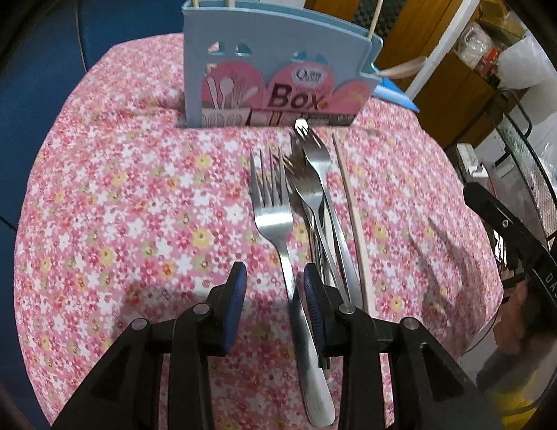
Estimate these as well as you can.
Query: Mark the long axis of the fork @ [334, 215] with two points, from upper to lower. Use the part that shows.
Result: [303, 122] and [357, 309]
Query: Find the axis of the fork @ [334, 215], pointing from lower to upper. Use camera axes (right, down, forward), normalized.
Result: x=-0.20, y=-0.93, z=0.31
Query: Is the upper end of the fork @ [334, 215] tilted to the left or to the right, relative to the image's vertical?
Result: To the left
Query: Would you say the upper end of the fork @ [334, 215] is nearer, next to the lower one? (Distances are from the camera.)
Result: No
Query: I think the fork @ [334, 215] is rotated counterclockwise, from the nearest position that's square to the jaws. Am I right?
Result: Yes
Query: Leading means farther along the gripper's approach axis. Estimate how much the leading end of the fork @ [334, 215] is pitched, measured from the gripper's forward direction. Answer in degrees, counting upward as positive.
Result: 56
